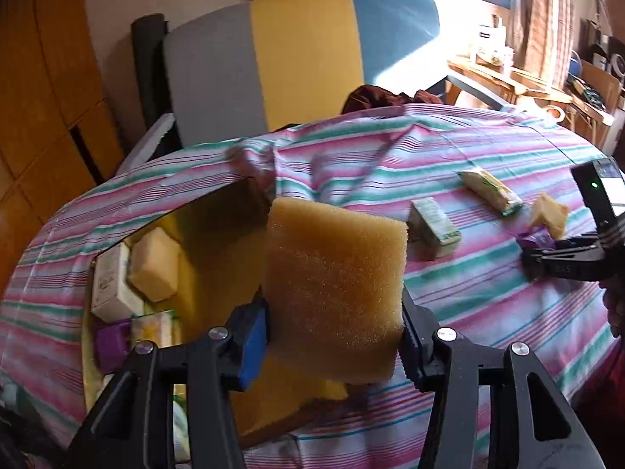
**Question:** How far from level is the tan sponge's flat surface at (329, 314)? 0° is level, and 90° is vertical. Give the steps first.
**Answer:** Normal (right, down, forward): x=-0.33, y=0.16, z=-0.93
Up: x=-0.13, y=-0.67, z=-0.73
Result: 52°

